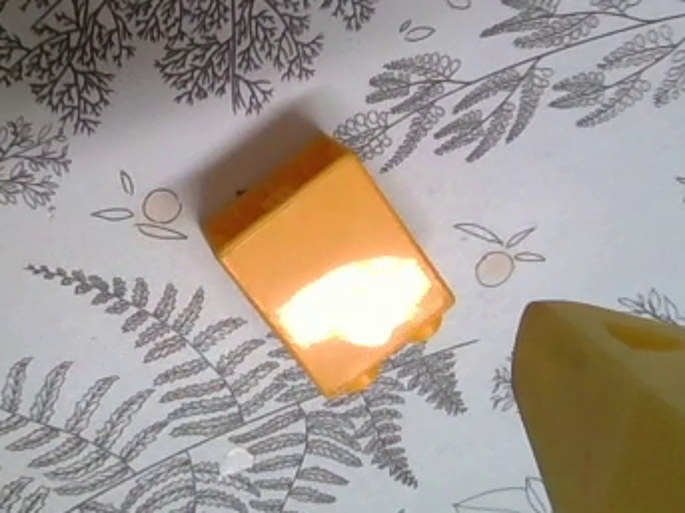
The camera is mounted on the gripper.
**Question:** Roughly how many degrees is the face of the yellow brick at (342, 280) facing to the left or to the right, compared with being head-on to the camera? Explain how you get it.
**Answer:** Normal (right, down, forward): (0.33, 0.35, -0.88)
Result: to the right by 20°

